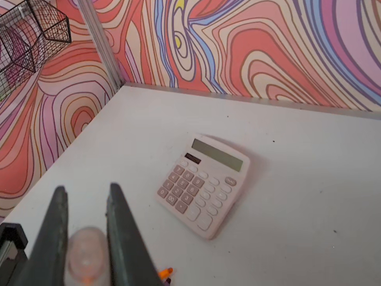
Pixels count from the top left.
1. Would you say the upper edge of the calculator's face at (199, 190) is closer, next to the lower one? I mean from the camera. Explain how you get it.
Normal (right, down, forward): x=-0.30, y=-0.59, z=-0.75
Result: No.
